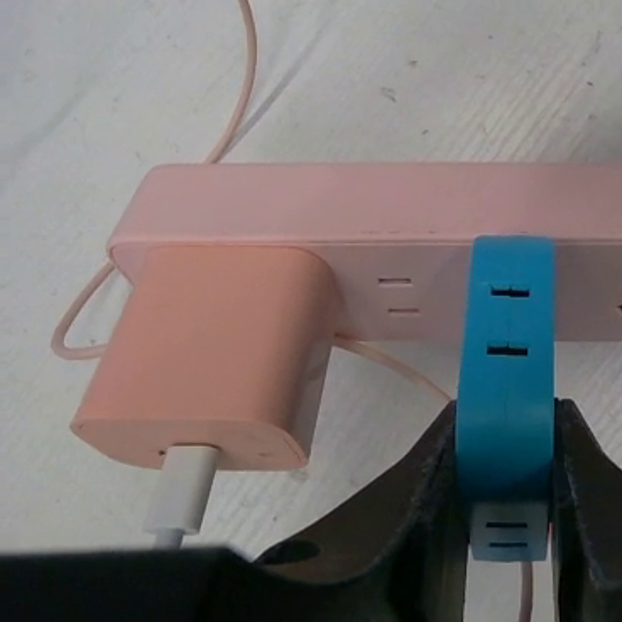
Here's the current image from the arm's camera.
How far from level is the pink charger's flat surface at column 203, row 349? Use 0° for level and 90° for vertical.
29 degrees
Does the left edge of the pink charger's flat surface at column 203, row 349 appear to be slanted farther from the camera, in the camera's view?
Yes
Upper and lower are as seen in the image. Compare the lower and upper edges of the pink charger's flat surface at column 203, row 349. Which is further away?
Upper
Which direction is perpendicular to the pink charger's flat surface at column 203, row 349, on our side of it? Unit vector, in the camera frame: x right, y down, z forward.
[-0.24, -0.55, -0.80]
